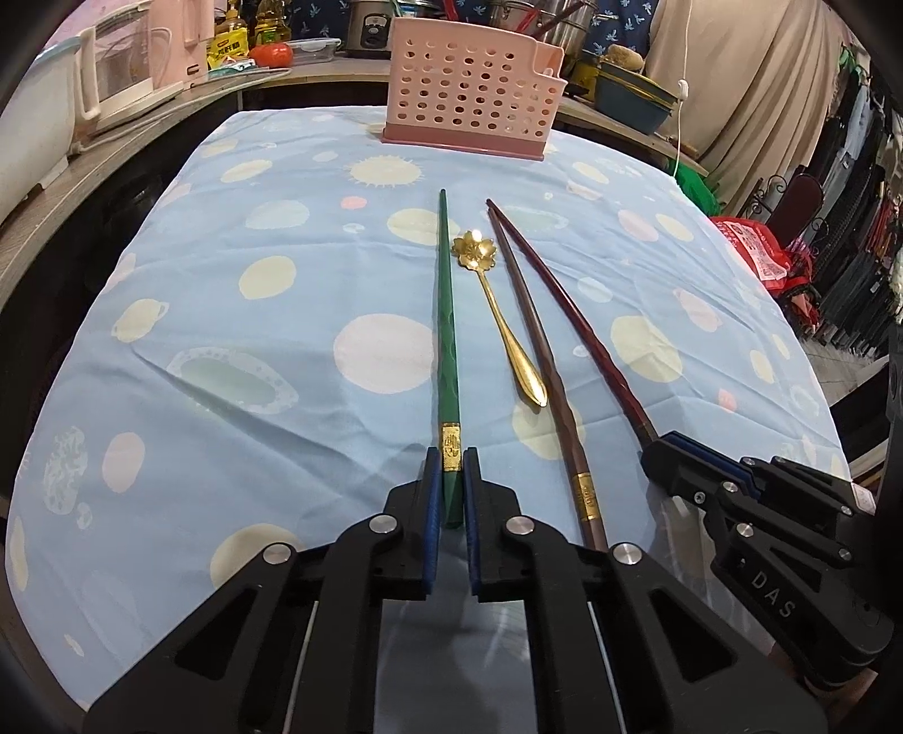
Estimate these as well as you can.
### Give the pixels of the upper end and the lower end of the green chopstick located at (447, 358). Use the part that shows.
(442, 189) and (453, 527)

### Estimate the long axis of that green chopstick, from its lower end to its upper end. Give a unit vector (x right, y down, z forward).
x=-0.03, y=-0.81, z=0.58

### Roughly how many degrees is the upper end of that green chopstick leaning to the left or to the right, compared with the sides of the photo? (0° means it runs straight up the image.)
to the left by 2°

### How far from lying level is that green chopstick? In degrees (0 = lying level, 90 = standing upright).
2°

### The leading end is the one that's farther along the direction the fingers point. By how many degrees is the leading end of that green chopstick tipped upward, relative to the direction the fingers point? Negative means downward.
39

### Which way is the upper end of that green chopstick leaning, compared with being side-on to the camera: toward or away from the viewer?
away from the viewer

